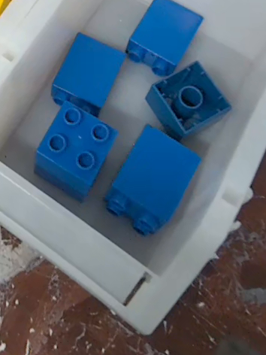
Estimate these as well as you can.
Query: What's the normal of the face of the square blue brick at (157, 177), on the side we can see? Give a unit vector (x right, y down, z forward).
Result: (0.20, -0.28, -0.94)
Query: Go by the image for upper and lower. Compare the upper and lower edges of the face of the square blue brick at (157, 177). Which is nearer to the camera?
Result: Lower.
